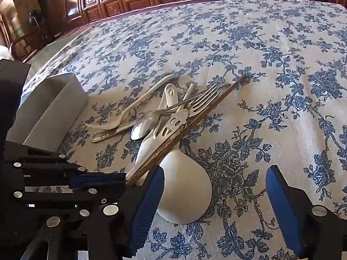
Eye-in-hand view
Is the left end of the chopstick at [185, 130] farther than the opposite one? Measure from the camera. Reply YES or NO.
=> NO
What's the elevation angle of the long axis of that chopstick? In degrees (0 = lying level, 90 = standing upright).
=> 10°
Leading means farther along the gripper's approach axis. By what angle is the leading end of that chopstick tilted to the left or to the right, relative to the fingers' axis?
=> 34° to the right
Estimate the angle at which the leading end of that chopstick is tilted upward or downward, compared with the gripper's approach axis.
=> 24° upward
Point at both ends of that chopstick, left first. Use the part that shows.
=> [126, 185] and [245, 75]
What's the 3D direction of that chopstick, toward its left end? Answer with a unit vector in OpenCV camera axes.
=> (-0.65, 0.57, -0.51)
